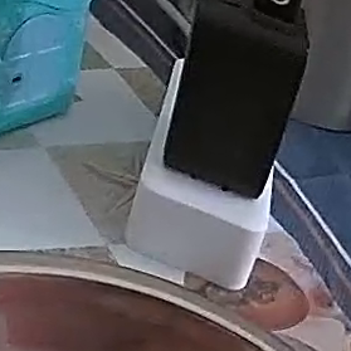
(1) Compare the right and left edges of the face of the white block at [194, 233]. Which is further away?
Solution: left
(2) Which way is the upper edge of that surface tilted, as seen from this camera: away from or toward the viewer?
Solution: toward
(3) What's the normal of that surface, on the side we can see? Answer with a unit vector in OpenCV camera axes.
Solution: [-0.16, 0.48, -0.86]
